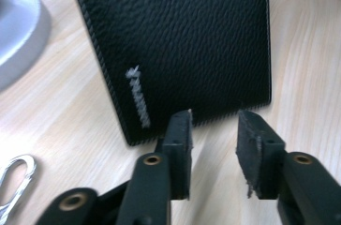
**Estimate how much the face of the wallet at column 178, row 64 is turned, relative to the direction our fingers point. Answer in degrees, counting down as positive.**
0

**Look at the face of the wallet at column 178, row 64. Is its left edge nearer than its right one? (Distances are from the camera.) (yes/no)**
yes

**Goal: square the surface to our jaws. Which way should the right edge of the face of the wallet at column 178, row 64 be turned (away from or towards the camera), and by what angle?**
turn it 16 degrees towards the camera

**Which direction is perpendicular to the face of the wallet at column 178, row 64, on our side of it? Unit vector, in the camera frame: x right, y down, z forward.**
(0.14, 0.29, -0.95)

